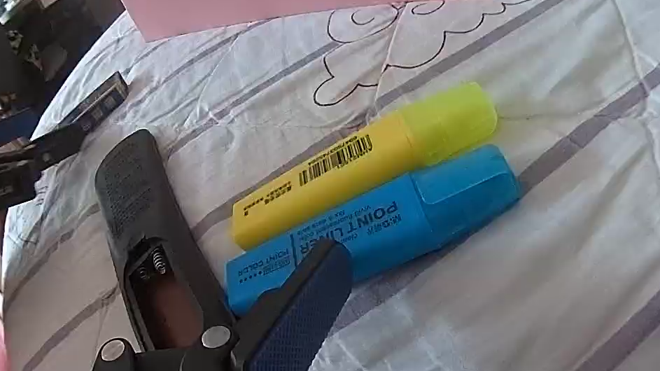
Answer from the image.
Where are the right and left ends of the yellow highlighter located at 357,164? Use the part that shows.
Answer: 490,100 and 228,229
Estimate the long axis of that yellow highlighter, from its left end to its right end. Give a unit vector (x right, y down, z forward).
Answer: [0.87, -0.42, -0.25]
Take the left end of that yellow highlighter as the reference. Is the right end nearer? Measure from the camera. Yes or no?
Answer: yes
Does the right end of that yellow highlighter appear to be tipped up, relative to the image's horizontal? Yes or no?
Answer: yes
